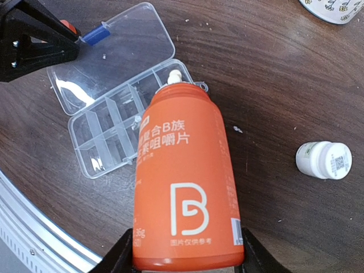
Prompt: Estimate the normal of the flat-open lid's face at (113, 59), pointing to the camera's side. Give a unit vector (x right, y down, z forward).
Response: (-0.15, -0.07, -0.99)

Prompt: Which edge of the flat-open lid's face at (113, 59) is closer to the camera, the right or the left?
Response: the right edge

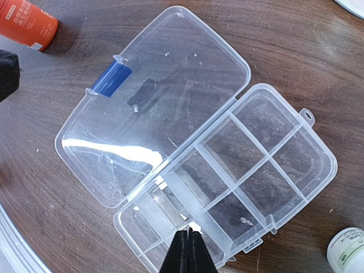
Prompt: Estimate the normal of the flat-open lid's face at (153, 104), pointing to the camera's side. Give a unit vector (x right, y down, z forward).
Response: (-0.33, -0.08, -0.94)

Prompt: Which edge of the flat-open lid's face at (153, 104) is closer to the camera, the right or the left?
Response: the right edge

